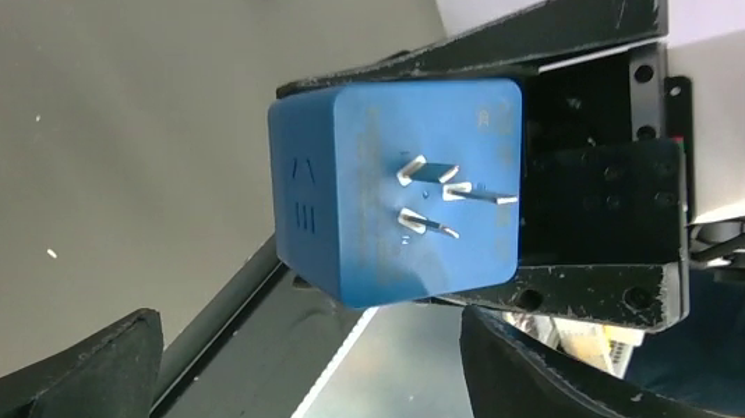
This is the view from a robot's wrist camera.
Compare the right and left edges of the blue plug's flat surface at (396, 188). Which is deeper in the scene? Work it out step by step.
Normal (right, down, forward): x=0.48, y=0.11, z=-0.87
Result: Right

